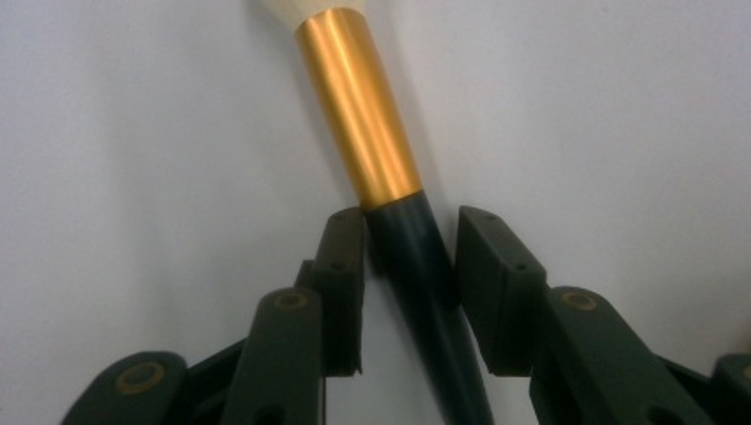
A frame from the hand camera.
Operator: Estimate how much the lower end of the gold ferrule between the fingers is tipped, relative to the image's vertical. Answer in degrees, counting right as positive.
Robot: 18
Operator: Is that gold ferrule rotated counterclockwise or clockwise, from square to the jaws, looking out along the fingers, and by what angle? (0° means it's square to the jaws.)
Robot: 19° counterclockwise.
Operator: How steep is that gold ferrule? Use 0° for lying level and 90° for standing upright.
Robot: 0°.
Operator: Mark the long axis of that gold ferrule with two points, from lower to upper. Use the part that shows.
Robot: (391, 202) and (328, 10)
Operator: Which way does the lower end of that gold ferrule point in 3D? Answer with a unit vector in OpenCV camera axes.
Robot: (0.31, 0.95, 0.07)
